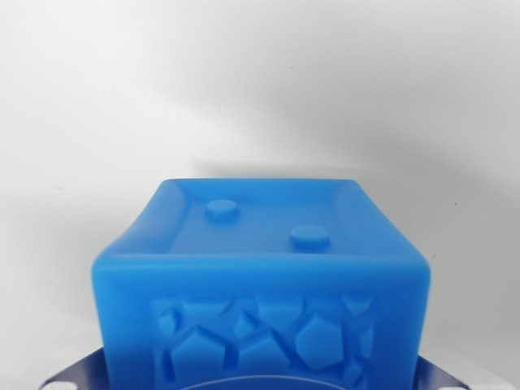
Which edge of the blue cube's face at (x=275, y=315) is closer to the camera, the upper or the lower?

the upper edge

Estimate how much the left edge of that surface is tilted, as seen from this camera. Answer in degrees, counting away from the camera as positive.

-4

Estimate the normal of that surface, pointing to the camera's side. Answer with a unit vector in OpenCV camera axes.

x=0.02, y=0.30, z=-0.95

